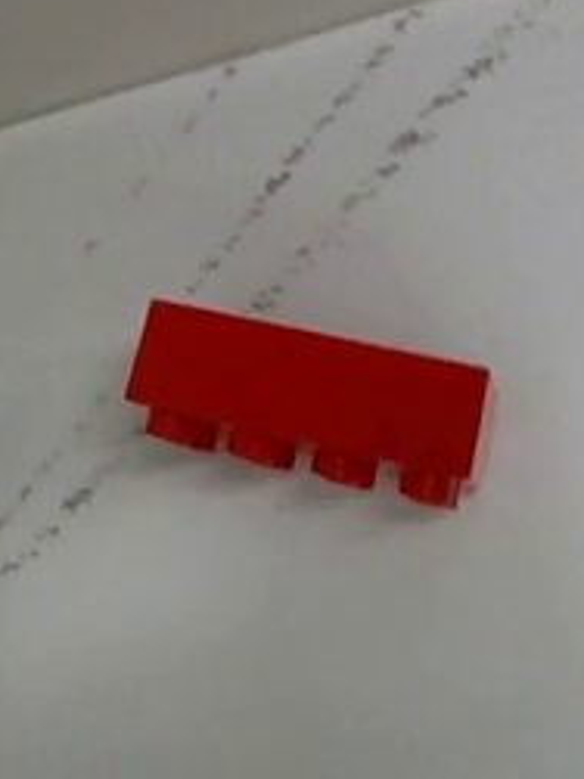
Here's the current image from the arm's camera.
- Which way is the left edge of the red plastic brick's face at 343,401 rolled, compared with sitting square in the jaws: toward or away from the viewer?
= Away from the viewer.
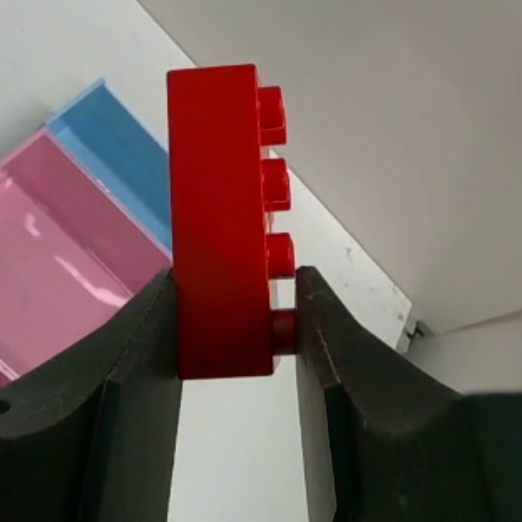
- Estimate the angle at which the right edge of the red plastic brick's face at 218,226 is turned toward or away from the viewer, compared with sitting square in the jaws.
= 2 deg toward the viewer.
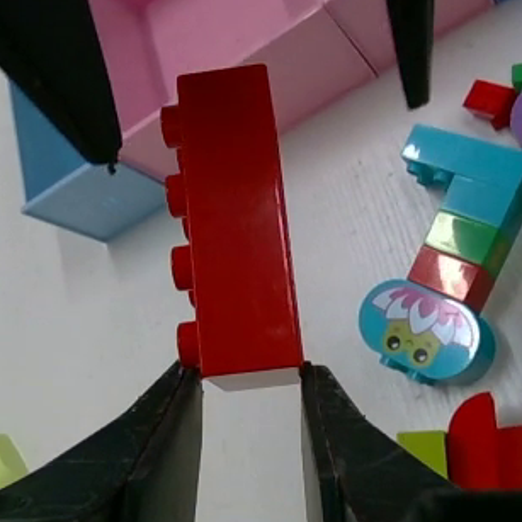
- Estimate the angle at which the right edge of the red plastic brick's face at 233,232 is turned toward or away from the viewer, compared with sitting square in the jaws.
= 8 deg toward the viewer.
